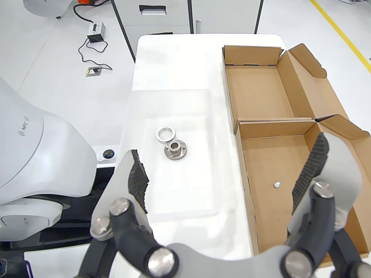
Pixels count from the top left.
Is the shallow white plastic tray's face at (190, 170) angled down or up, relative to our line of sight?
Up.
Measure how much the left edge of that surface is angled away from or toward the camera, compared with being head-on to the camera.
5 degrees away from the camera.
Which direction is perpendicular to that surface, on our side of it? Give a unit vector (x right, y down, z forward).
(-0.10, -0.51, -0.85)
